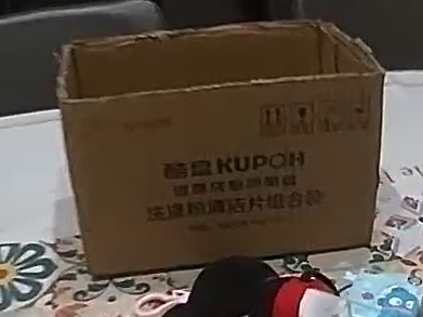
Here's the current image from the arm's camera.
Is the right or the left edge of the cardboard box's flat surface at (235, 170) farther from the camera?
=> The right edge.
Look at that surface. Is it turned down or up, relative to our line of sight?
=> Down.
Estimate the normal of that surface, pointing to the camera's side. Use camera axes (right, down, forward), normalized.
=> x=0.14, y=0.47, z=-0.87
